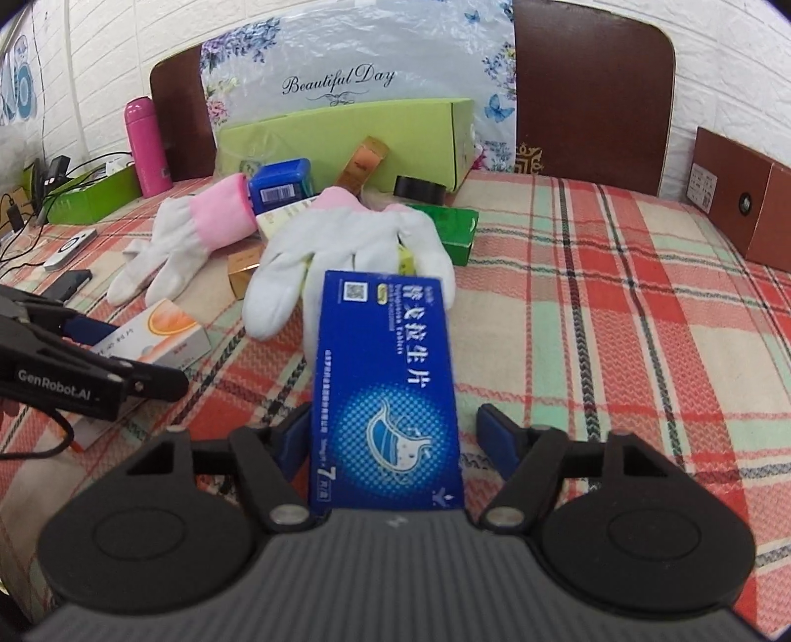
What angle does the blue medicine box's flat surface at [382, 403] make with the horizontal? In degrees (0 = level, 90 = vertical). 16°
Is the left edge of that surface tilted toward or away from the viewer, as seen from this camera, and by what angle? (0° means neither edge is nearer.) 1° toward the viewer
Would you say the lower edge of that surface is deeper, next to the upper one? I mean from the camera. No
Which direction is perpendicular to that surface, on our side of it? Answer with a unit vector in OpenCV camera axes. x=0.05, y=-0.56, z=-0.83
